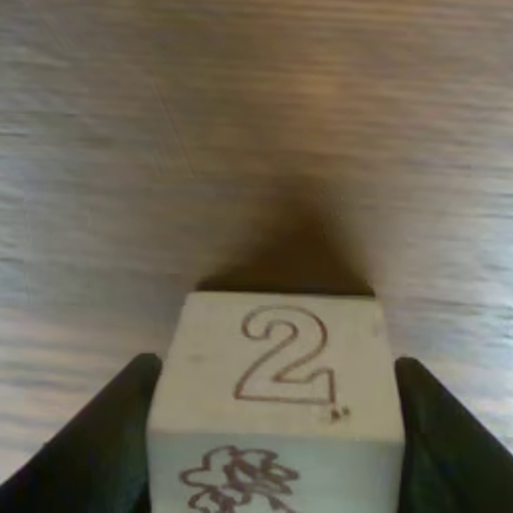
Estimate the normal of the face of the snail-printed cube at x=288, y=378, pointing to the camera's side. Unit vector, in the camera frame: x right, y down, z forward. [0.02, -0.89, -0.46]
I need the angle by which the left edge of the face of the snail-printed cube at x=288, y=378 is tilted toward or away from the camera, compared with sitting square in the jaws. toward by 2 deg
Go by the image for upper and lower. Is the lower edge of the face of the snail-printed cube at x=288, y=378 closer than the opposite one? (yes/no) yes
